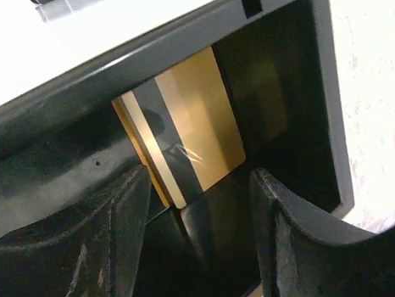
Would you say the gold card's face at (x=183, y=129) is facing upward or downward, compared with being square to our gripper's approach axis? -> up
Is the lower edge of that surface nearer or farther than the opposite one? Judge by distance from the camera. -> farther
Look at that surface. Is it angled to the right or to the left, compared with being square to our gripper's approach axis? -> right
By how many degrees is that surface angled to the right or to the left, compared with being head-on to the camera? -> 30 degrees right
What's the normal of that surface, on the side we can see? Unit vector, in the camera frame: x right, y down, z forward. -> (0.51, 0.32, -0.80)
